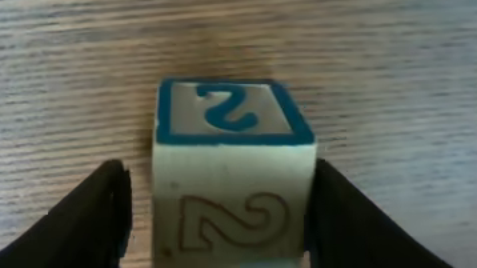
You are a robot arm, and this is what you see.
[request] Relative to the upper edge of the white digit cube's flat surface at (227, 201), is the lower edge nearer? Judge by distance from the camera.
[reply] No.
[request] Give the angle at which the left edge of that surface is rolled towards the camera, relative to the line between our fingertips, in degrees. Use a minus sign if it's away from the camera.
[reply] 5
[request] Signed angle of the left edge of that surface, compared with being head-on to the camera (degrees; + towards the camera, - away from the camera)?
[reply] 7
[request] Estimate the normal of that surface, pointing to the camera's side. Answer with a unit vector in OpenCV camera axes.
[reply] [0.12, 0.45, -0.89]
